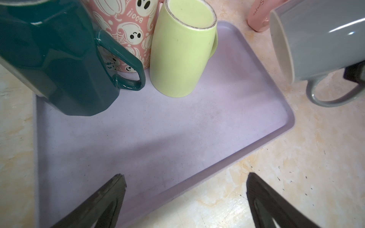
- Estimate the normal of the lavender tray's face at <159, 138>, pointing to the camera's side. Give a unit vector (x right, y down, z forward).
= [0.26, -0.37, -0.89]
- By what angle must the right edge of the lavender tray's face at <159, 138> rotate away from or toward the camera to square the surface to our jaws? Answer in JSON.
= {"turn": "toward", "degrees": 16}
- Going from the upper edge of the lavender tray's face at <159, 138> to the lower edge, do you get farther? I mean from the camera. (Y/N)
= N
